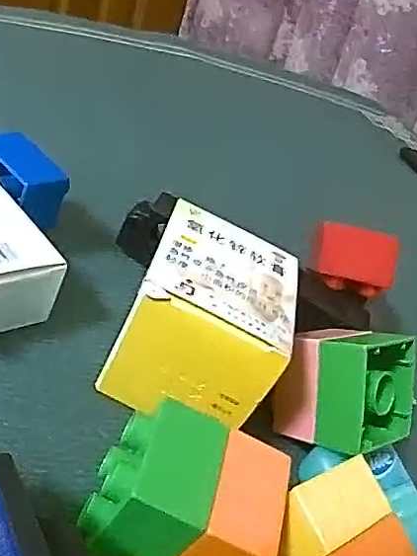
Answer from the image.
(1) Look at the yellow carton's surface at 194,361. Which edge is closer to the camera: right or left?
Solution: Right.
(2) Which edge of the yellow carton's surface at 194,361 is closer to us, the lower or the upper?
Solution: Upper.
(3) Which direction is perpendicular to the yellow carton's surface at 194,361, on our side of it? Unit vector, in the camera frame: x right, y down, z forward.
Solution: [-0.14, 0.52, -0.84]
